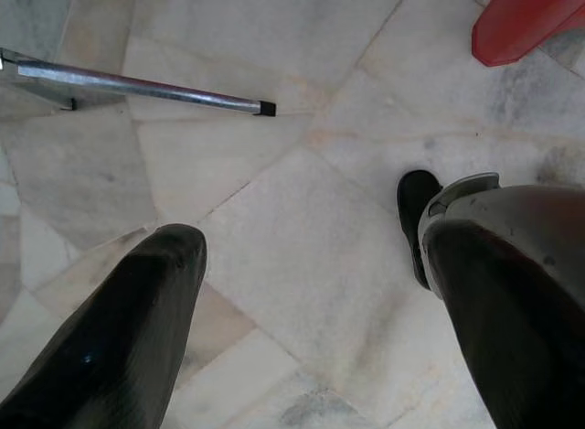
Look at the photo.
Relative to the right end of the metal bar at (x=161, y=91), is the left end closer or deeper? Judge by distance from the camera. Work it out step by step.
Ends: left (x=18, y=67); right (x=275, y=109)
Axis, right to left (right, down, forward): (-0.70, 0.08, -0.71)
Result: Closer
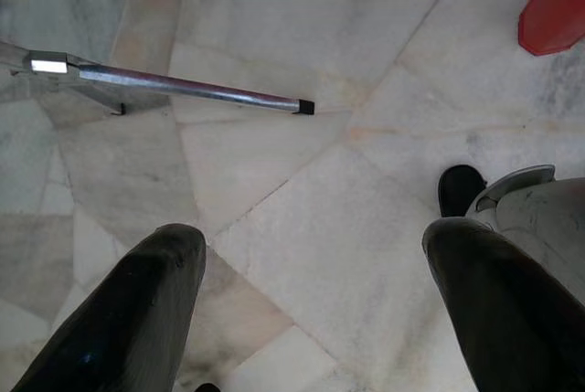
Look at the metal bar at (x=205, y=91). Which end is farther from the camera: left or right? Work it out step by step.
Ends: right (x=314, y=108); left (x=78, y=71)
Axis, left to right (right, down, forward): (0.78, -0.03, 0.63)
Result: The right end
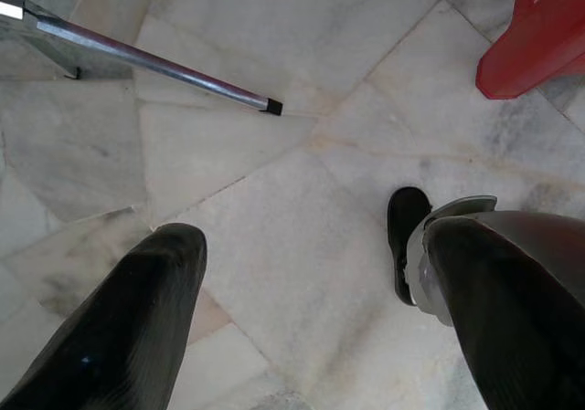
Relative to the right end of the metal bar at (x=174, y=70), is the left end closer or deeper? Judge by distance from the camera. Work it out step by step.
Ends: left (x=34, y=18); right (x=282, y=110)
Axis, right to left (right, down, forward): (-0.67, -0.07, -0.74)
Result: Closer
